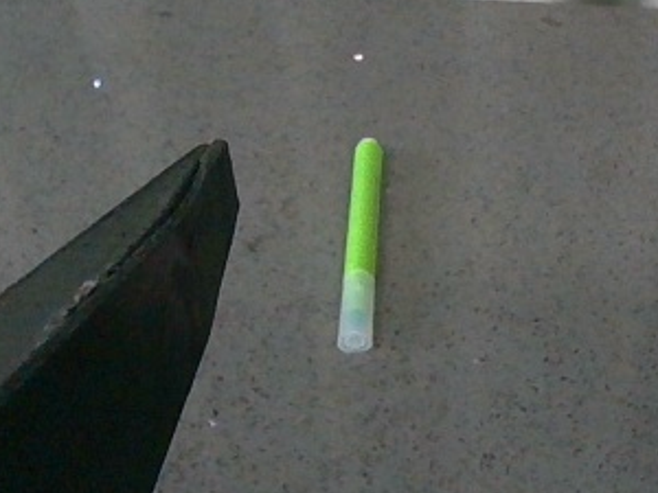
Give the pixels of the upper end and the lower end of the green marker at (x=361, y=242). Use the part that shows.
(x=369, y=139) and (x=353, y=351)
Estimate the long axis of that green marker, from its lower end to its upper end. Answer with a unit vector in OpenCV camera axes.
(0.07, -0.76, 0.64)
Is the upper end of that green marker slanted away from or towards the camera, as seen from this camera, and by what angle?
41 degrees away.
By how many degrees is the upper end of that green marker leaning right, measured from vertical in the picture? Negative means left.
4
